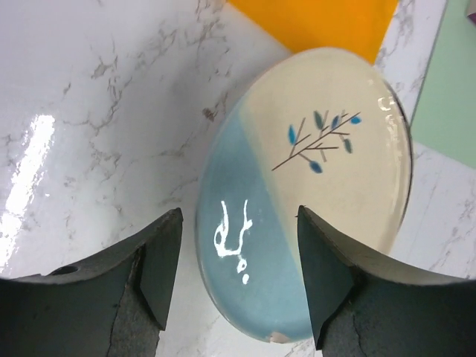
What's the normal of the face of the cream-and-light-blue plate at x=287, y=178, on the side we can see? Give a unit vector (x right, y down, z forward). (0.53, 0.15, -0.84)
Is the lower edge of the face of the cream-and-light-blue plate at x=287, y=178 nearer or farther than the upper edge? Farther.
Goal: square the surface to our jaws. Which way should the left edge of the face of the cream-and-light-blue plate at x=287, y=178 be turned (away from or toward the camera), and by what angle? Turn it 33° away from the camera.
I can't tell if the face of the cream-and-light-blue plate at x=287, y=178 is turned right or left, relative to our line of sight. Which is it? Right.
